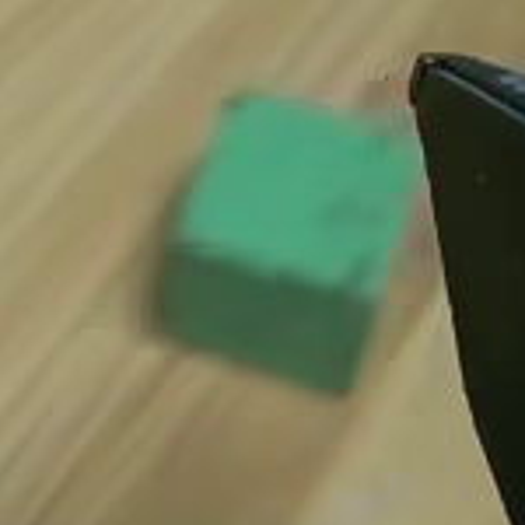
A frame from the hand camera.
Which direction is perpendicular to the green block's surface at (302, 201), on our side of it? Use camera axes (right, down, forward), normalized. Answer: x=0.08, y=-0.56, z=-0.83
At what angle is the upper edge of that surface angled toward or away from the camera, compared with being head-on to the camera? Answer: away from the camera by 36 degrees
